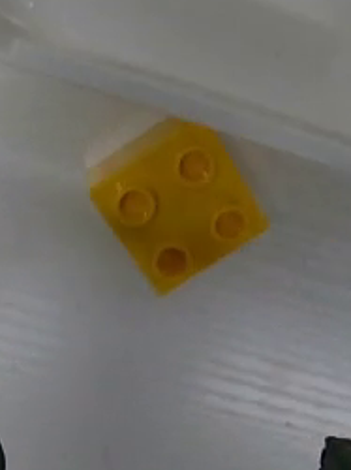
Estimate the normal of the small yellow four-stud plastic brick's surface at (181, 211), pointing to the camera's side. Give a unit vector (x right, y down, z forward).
(0.14, 0.28, -0.95)
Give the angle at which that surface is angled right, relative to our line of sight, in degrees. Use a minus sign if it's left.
8
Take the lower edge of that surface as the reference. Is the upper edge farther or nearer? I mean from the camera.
Nearer.
